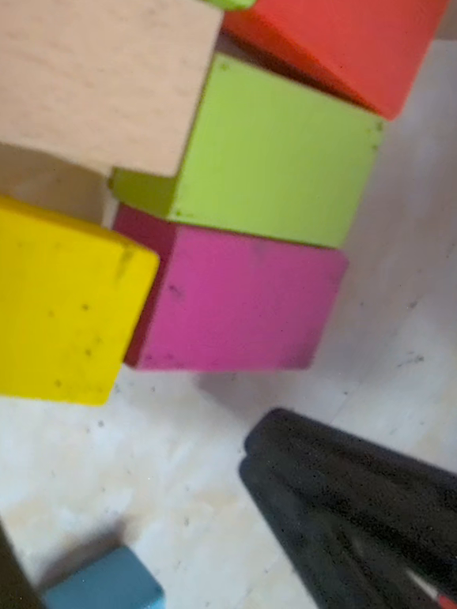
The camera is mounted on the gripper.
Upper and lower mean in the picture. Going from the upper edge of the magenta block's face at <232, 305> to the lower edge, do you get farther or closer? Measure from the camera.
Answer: Farther
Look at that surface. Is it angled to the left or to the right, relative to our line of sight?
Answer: Right
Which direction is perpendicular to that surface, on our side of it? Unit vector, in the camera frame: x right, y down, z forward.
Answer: x=0.78, y=0.39, z=-0.49
